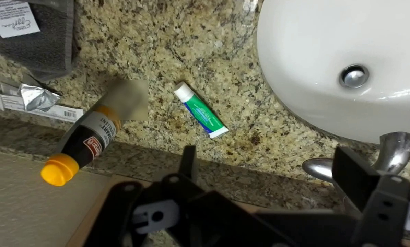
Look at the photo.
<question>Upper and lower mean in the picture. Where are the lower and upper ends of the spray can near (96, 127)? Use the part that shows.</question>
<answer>(48, 182) and (138, 79)</answer>
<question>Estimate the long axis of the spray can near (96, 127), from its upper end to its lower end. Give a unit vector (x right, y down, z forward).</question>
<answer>(-0.21, 0.61, -0.77)</answer>
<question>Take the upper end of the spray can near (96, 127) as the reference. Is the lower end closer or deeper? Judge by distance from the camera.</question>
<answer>closer</answer>
